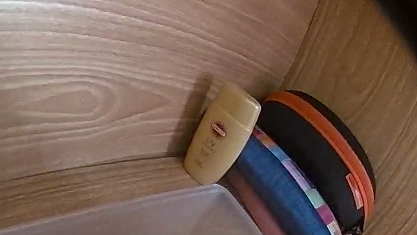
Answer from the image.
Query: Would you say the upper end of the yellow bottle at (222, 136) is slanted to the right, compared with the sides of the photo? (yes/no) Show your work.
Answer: Ends: upper (244, 91); lower (197, 181)
Result: Yes
